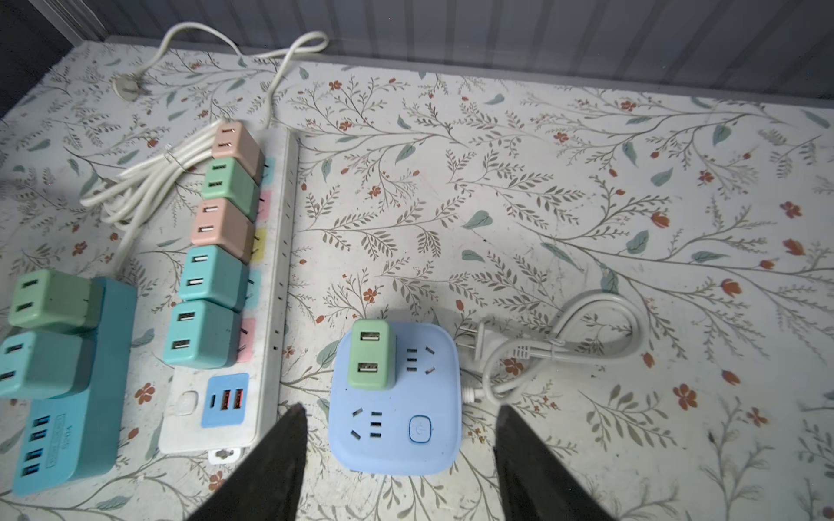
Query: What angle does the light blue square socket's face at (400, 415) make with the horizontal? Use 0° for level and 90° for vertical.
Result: 1°
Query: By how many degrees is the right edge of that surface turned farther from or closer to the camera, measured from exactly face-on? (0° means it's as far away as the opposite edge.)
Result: Closer by 5°
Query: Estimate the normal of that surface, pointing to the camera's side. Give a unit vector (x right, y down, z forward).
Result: (-0.03, -0.41, -0.91)
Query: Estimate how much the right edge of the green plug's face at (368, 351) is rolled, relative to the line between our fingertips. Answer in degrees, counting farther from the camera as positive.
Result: -3
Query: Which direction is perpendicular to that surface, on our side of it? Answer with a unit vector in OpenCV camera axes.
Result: (0.00, -0.37, -0.93)
